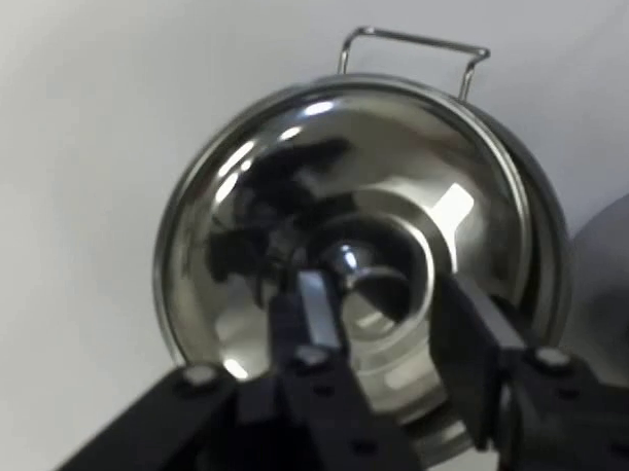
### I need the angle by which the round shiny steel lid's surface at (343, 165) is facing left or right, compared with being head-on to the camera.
right by 4°

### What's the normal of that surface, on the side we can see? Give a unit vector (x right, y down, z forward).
x=0.04, y=0.13, z=-0.99

